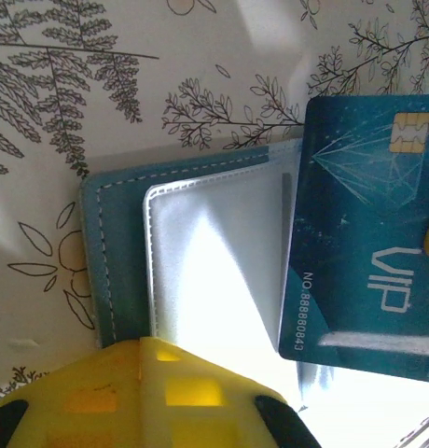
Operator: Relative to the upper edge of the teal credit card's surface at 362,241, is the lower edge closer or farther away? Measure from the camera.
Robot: Farther away
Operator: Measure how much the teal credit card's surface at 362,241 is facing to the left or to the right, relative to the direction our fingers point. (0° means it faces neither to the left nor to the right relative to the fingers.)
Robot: 23 deg left
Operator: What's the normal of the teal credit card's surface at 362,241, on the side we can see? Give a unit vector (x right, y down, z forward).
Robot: [-0.19, 0.16, -0.97]
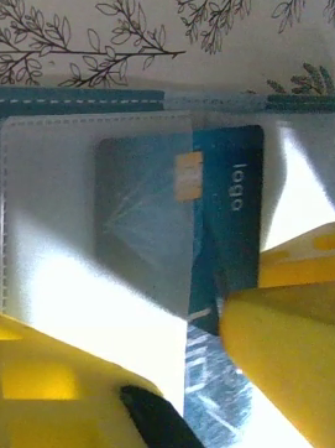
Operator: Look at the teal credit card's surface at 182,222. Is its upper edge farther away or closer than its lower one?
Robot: Closer
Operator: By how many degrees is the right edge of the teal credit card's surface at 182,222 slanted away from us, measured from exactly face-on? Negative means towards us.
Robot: 48
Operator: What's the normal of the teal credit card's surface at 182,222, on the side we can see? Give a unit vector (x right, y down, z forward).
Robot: [0.70, 0.24, -0.67]
